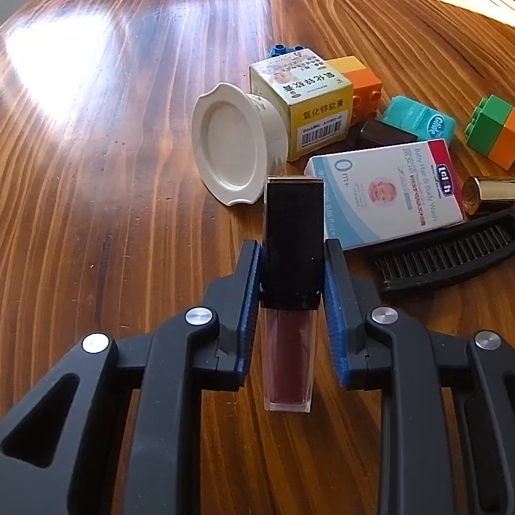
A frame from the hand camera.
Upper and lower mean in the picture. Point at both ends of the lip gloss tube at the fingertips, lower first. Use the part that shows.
[288, 411] and [293, 176]
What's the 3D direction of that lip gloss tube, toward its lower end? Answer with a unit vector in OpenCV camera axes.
x=-0.01, y=0.97, z=0.23
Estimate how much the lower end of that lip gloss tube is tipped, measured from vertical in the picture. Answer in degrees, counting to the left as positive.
1
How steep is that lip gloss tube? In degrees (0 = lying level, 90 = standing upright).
40°
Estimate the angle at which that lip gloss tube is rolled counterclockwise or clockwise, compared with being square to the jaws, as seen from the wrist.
CW by 1°
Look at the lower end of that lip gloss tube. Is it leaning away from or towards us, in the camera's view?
away
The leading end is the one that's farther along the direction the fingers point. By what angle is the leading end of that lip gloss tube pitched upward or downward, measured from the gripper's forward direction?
up by 72°
